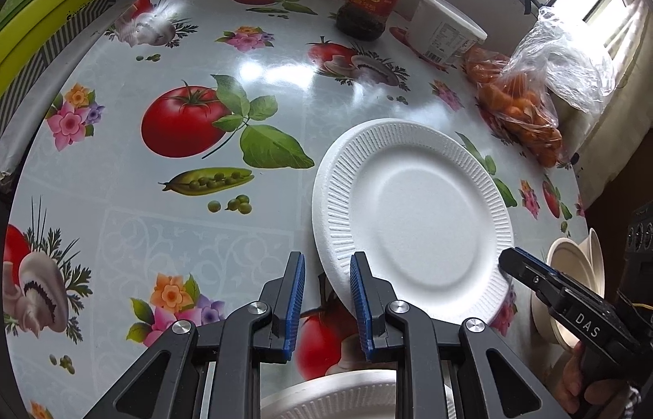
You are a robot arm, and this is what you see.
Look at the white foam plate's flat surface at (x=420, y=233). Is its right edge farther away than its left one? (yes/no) yes
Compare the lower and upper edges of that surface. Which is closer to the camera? the lower edge
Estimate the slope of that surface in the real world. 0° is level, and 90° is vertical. 1°
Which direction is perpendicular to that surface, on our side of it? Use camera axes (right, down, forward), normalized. [0.28, -0.37, -0.88]
